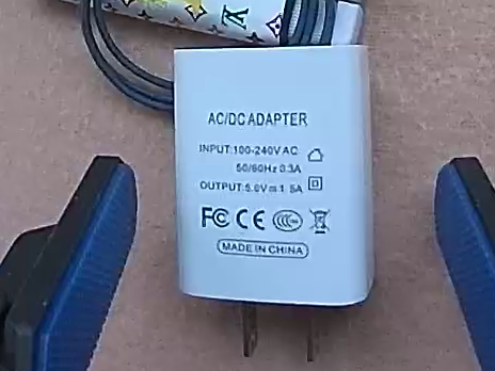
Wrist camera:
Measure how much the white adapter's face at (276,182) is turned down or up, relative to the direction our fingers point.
up by 23°
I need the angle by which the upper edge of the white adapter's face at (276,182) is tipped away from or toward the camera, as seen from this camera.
toward the camera by 7°
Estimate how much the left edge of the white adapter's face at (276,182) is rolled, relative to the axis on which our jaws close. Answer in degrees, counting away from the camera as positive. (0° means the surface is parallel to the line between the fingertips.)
13
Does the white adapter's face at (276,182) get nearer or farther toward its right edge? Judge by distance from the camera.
nearer
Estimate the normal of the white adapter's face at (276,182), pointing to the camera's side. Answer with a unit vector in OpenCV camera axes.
x=-0.28, y=0.12, z=-0.95
